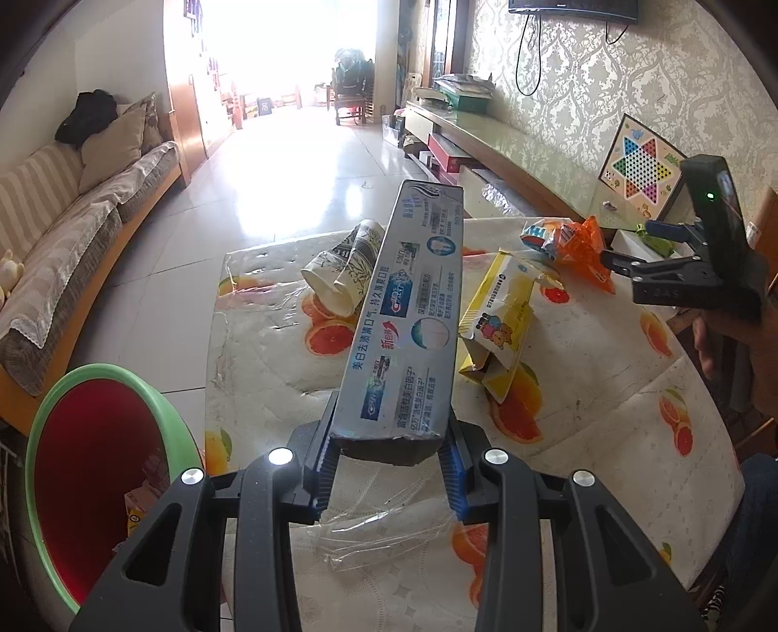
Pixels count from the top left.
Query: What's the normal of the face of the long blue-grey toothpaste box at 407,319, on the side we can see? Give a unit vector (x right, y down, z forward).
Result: [0.00, -0.56, -0.83]
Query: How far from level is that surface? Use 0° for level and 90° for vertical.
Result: 8 degrees
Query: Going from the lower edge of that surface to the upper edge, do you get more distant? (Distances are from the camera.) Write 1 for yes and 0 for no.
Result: 1
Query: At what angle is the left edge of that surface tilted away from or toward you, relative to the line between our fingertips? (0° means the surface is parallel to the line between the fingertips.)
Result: 1 degree away from me
